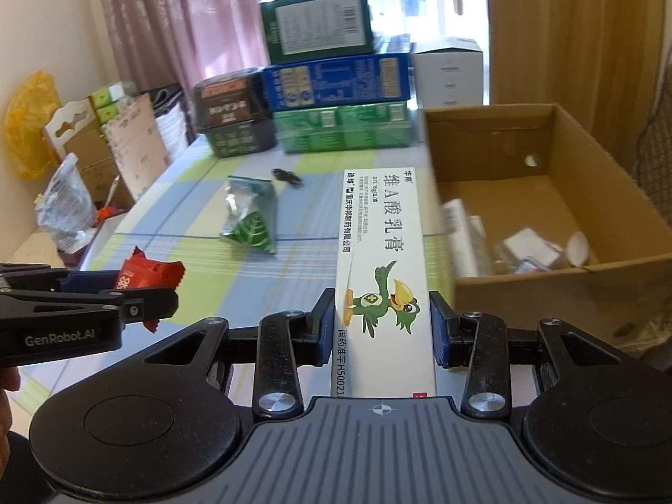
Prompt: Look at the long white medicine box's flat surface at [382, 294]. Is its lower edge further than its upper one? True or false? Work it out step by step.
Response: Normal (right, down, forward): [-0.14, -0.57, -0.81]
Result: false

